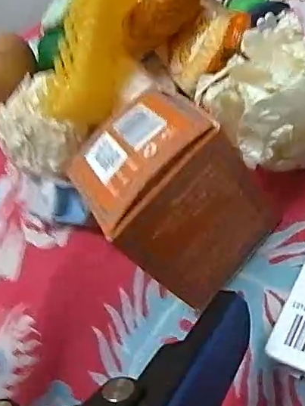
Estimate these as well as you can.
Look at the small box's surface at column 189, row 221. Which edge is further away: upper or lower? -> lower
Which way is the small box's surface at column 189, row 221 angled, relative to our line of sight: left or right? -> right
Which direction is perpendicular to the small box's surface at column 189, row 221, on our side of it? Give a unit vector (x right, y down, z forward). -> [0.41, 0.47, -0.78]
